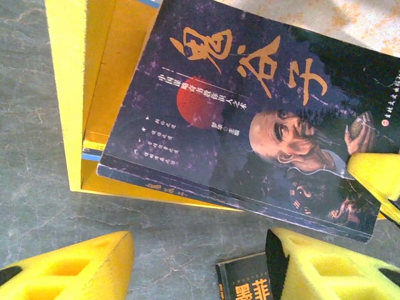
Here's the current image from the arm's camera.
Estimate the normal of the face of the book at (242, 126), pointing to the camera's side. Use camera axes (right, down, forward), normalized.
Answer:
(0.17, -0.13, -0.98)
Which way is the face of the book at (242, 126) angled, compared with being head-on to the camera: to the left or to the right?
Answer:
Right.
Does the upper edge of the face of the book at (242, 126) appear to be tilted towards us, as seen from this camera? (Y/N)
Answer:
N
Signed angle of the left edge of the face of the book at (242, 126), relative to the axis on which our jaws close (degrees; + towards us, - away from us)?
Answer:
11
